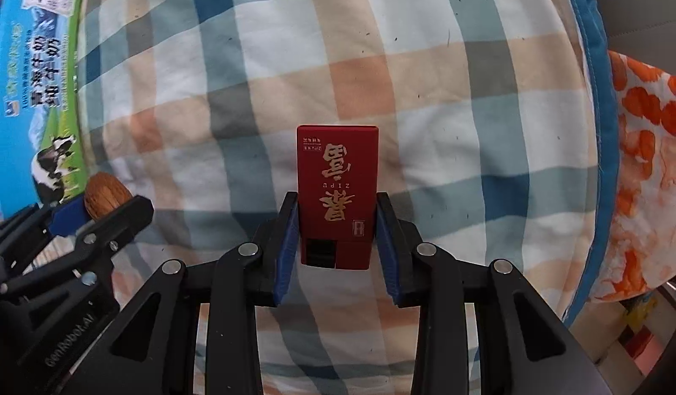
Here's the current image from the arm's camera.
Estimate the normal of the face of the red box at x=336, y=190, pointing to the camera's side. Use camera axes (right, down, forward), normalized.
x=-0.20, y=0.37, z=-0.91
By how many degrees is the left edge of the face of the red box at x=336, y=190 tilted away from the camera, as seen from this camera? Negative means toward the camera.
13
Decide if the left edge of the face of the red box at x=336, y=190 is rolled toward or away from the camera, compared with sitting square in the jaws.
Away.
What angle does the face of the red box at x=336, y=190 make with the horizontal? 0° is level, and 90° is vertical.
6 degrees.
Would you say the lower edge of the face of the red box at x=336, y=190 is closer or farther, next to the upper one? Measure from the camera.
Farther.
